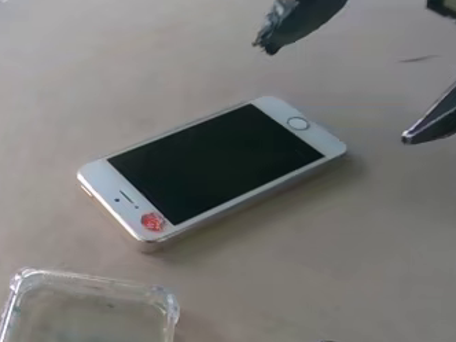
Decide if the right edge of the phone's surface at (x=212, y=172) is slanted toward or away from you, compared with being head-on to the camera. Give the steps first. Normal (right, down, forward): x=0.19, y=-0.78, z=-0.60
Result: Away.
